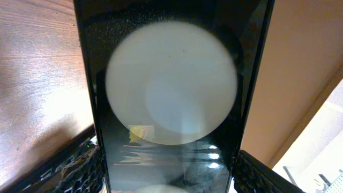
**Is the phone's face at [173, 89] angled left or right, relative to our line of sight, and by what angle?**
1 degree right.

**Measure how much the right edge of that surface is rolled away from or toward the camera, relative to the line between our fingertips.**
0 degrees.

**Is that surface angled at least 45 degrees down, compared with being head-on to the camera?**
No.

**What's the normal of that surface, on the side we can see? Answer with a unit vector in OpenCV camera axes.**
[0.00, 0.39, -0.92]

